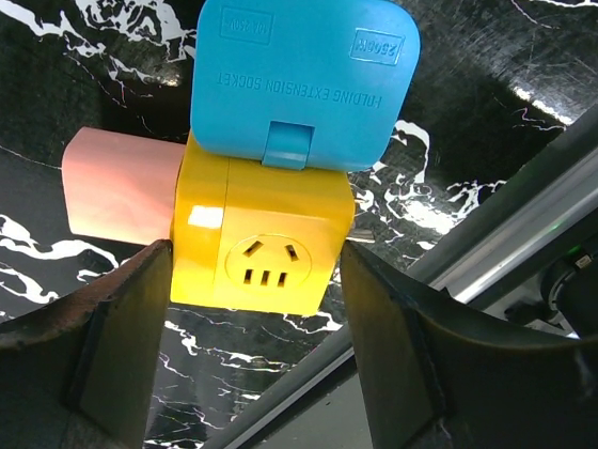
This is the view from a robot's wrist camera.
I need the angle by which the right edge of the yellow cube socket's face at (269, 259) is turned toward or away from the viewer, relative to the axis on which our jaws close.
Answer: away from the viewer by 2 degrees
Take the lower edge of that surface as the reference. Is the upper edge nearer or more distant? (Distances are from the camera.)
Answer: nearer
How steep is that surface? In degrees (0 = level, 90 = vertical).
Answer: 4 degrees
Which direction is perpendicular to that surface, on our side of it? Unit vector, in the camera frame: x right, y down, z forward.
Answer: x=0.11, y=0.61, z=-0.78
